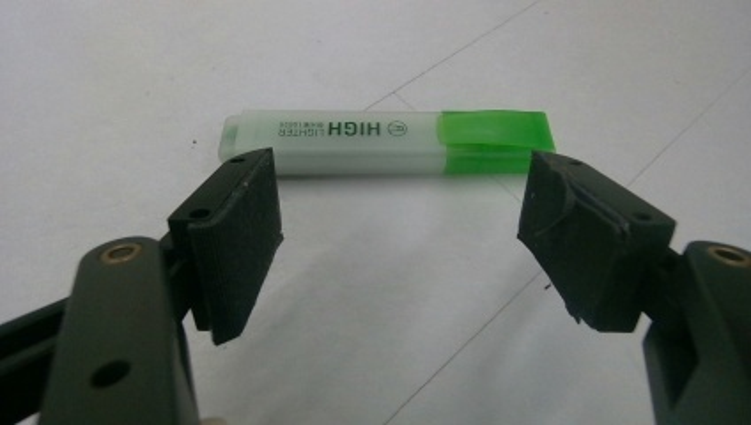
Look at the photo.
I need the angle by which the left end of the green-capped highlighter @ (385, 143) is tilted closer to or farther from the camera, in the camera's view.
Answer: closer to the camera by 1°
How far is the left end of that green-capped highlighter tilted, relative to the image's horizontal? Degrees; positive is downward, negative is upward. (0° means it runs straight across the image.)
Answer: -1
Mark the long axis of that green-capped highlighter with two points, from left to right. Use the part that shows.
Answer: (219, 140) and (553, 147)
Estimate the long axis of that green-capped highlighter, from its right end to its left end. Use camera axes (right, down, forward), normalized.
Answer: x=-1.00, y=-0.02, z=0.01
